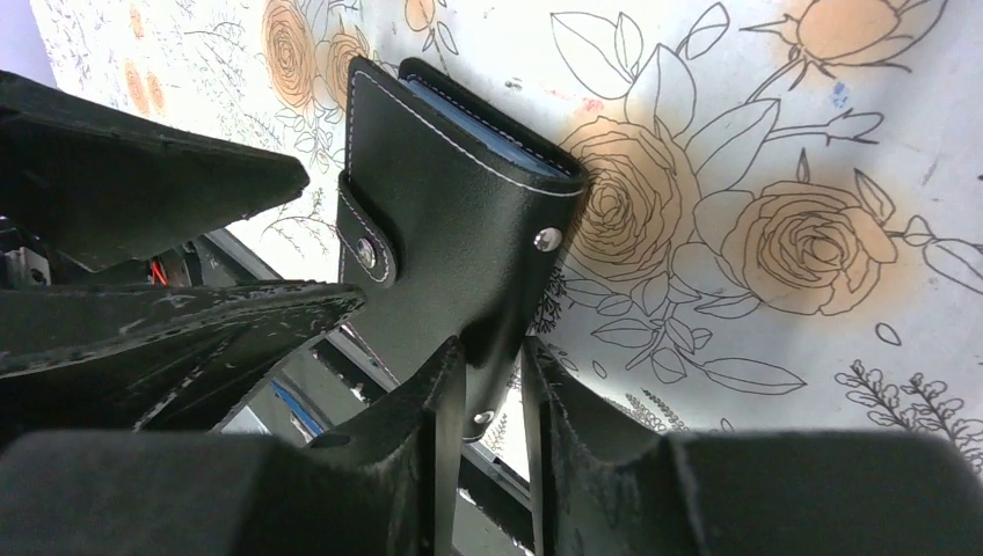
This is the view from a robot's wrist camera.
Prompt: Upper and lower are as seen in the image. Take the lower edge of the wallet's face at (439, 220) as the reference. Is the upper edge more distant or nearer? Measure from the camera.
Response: nearer

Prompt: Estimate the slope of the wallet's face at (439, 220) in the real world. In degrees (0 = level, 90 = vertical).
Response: 2°

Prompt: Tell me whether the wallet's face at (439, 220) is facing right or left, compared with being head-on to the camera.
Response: left

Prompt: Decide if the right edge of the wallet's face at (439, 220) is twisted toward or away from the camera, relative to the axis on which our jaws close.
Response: toward

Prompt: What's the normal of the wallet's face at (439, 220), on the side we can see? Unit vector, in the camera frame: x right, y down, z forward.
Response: (-0.66, 0.35, -0.66)

